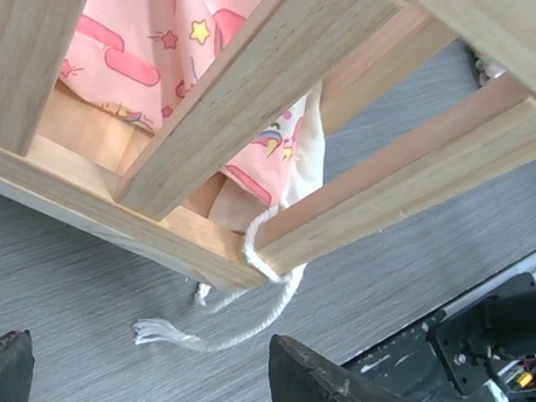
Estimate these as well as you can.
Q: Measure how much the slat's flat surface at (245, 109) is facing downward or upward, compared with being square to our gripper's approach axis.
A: 18 degrees down.
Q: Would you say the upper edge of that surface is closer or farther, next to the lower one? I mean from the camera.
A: Closer.
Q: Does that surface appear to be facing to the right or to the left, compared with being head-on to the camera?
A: Left.
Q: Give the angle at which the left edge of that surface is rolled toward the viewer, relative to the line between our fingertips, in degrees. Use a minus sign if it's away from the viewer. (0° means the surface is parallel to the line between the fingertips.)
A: -15
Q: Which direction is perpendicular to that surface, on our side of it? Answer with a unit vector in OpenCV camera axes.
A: x=-0.16, y=0.82, z=-0.55
